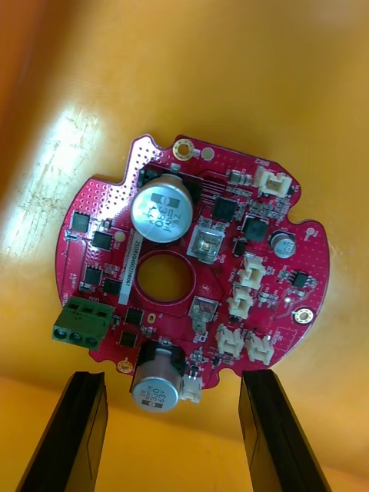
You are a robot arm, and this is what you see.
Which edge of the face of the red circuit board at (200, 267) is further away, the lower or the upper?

lower

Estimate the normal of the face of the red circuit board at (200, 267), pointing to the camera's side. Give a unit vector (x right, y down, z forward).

(-0.02, 0.37, -0.93)

